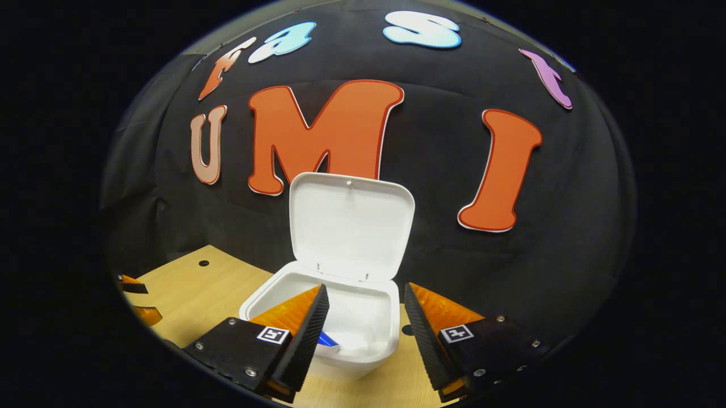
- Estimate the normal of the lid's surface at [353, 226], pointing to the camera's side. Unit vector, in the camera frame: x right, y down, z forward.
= (-0.17, 0.22, -0.96)
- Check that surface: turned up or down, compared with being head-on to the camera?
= down
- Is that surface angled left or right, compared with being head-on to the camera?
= left
